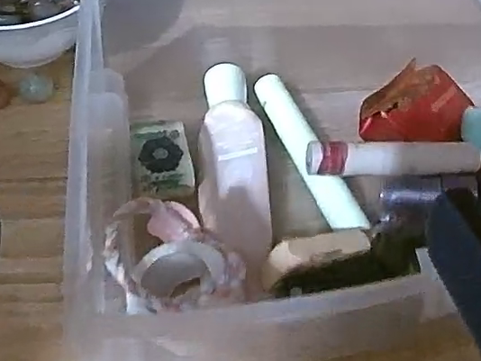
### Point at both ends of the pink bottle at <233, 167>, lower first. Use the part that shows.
<244, 270> and <222, 63>

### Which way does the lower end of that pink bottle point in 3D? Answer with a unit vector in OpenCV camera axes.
x=0.10, y=0.85, z=-0.52

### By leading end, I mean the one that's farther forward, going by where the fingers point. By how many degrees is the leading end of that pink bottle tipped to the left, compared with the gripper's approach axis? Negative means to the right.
4

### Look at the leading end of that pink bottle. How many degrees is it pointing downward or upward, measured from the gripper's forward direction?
up by 29 degrees

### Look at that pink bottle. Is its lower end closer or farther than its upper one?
closer

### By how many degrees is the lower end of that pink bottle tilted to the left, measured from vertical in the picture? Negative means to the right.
-6

